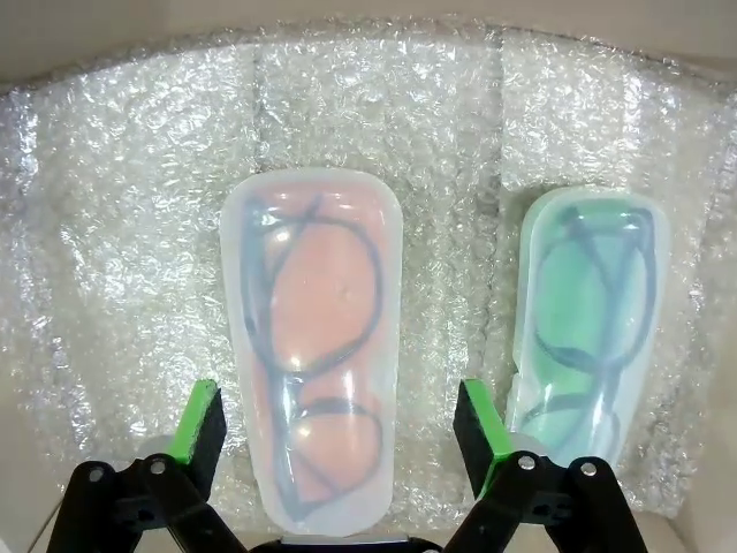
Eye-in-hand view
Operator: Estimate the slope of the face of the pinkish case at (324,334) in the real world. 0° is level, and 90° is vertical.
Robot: 1 degree
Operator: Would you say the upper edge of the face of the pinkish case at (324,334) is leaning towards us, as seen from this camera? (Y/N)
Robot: Y
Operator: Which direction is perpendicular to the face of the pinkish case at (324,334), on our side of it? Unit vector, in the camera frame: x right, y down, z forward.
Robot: [0.03, 0.31, -0.95]
